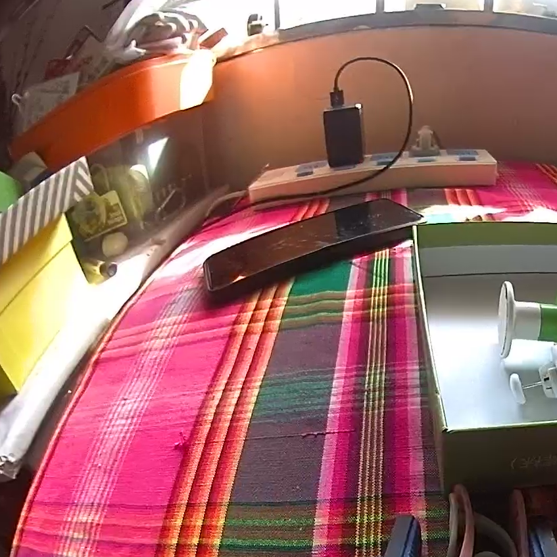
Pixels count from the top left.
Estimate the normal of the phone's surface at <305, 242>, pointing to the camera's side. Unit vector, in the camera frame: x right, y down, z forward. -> (-0.26, -0.87, -0.43)
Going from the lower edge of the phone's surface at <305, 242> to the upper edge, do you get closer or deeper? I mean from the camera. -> deeper
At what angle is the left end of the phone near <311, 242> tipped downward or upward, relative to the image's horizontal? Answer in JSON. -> {"direction": "down", "degrees": 18}
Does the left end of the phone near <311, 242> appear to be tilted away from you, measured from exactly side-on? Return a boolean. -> false
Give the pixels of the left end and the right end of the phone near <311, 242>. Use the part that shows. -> <205, 283> and <421, 212>
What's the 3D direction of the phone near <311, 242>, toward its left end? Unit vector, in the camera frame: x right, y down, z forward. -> (-0.94, 0.32, -0.11)
